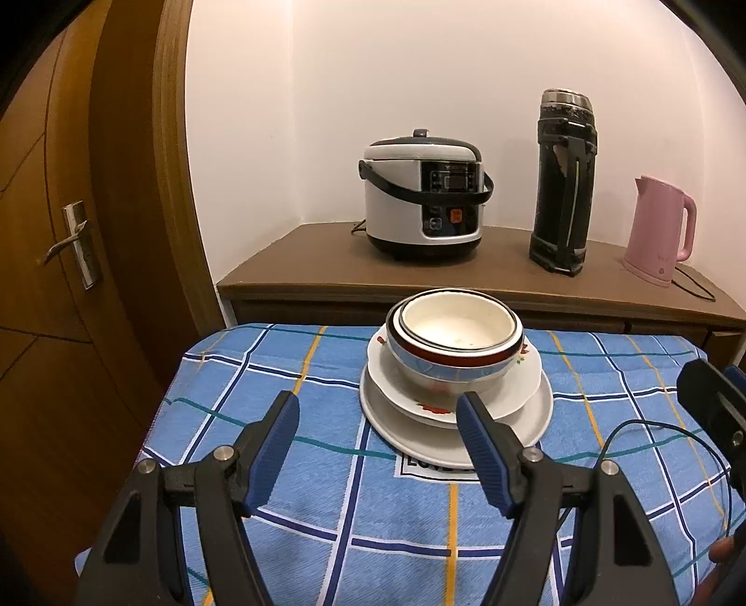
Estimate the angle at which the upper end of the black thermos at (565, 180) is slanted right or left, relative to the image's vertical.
1° right

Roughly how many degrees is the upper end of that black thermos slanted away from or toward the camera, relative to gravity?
2° away from the camera

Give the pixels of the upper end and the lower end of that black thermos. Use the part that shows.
(559, 88) and (557, 272)

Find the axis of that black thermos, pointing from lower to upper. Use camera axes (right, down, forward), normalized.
x=-0.07, y=-0.90, z=-0.42

